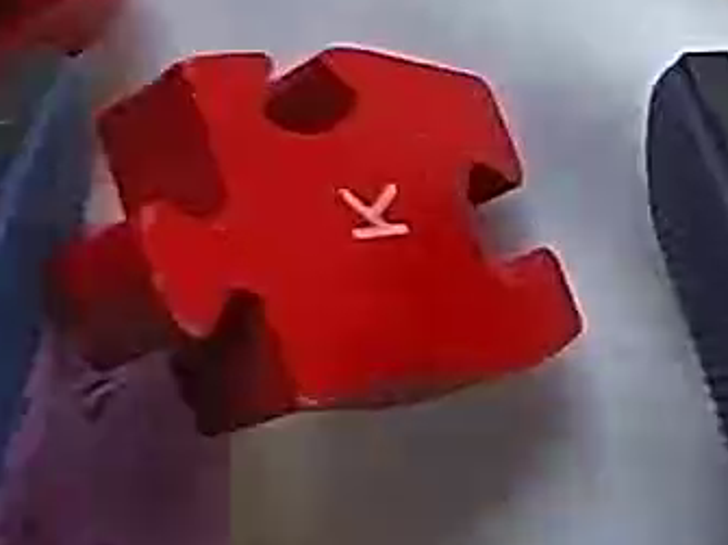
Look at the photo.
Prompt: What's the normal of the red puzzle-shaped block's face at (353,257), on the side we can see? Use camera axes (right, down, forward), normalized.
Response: [0.51, -0.23, -0.83]

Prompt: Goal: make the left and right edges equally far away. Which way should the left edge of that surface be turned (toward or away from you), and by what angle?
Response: turn it away from me by 31°

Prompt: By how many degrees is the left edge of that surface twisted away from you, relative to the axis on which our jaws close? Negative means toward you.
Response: -30

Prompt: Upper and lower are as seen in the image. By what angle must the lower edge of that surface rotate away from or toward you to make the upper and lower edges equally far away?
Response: turn it away from me by 16°

